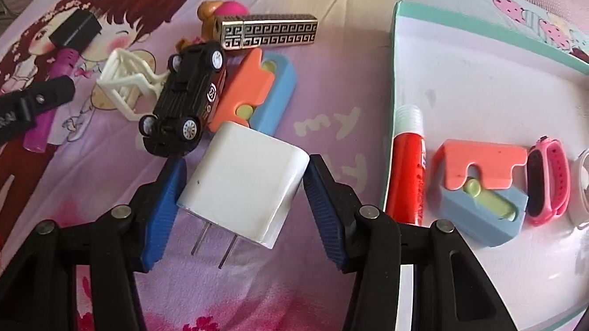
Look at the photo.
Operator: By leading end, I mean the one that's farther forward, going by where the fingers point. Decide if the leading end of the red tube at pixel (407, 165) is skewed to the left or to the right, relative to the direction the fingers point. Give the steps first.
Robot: Ends: upper (408, 105); lower (401, 224)
Axis, lower to upper (right, down, forward): [0.28, -0.85, 0.45]
Fingers: [-0.18, -0.51, 0.84]
Result: To the right.
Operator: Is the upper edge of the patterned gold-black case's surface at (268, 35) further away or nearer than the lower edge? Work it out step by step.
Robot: Normal (right, down, forward): [0.53, 0.70, -0.48]
Result: Nearer.
